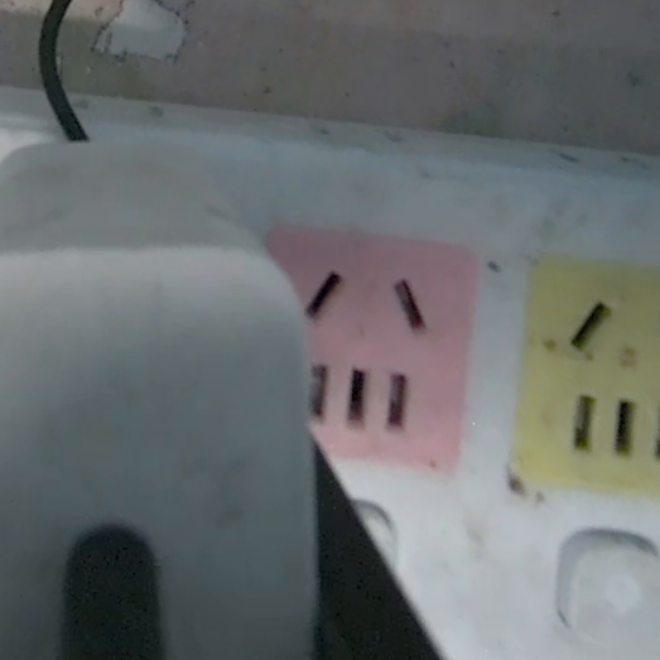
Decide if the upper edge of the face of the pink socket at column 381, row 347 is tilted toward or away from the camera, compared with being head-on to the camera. toward
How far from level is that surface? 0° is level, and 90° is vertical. 2°
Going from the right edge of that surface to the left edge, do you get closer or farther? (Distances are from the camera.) closer
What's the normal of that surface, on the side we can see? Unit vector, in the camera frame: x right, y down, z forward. x=0.24, y=0.35, z=-0.90
